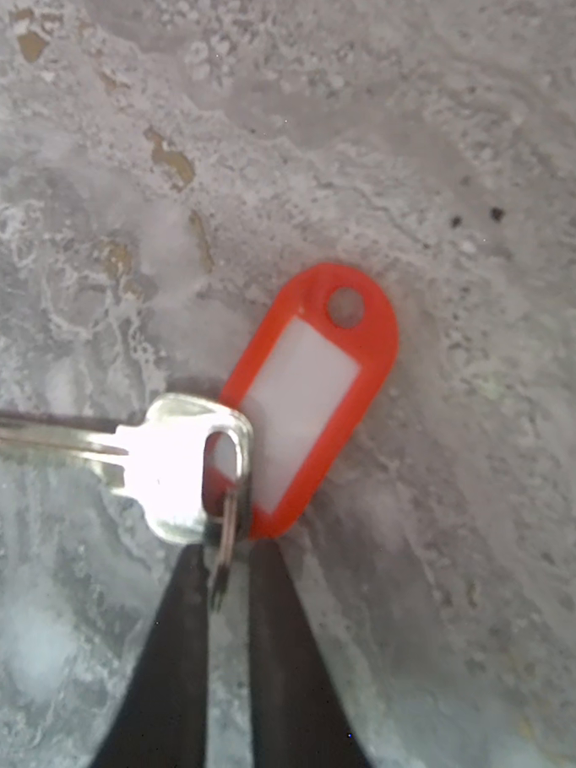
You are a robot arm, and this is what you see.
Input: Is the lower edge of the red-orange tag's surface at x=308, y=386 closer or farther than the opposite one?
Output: farther
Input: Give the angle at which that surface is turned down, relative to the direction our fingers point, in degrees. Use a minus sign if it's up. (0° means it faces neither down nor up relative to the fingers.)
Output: -24
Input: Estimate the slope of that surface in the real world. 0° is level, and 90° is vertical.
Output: 1 deg
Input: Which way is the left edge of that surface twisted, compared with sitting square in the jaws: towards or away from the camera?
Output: away
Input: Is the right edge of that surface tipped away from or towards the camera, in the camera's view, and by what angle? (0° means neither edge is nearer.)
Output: 4 deg towards
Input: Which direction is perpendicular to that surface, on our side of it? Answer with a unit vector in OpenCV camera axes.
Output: (-0.10, 0.26, -0.96)
